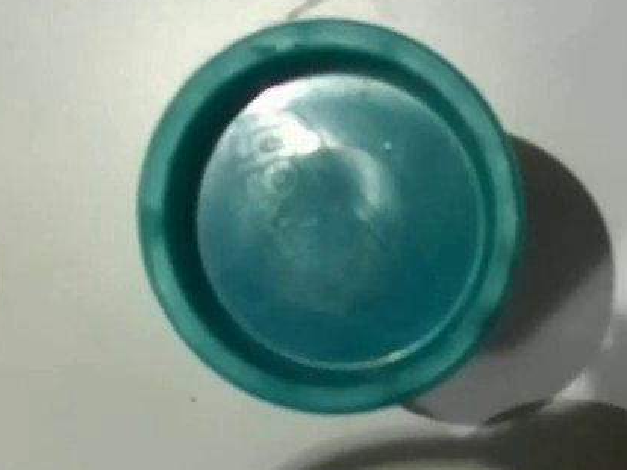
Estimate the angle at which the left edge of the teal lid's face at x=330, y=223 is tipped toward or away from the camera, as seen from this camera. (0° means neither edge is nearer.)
Away from the camera by 11°

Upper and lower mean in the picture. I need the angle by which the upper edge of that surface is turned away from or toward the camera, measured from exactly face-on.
Away from the camera by 1°

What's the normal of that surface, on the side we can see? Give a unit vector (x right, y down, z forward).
(-0.21, 0.00, -0.98)

